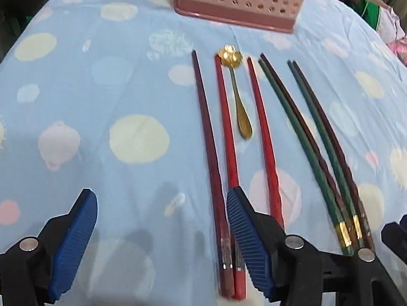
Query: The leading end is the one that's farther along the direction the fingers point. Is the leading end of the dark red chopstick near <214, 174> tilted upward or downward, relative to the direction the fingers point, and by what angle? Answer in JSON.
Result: {"direction": "up", "degrees": 36}
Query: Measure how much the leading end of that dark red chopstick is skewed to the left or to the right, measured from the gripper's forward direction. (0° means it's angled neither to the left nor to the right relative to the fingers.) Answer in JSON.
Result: {"direction": "left", "degrees": 1}
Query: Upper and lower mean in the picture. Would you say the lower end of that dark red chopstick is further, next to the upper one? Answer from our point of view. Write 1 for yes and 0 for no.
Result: 0
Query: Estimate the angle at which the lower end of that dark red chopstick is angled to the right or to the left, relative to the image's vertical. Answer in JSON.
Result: {"direction": "right", "degrees": 8}
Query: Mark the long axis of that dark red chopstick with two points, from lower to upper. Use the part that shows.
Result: <228, 298> and <193, 50>
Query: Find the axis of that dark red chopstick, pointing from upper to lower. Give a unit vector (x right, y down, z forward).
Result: x=0.12, y=0.85, z=-0.51
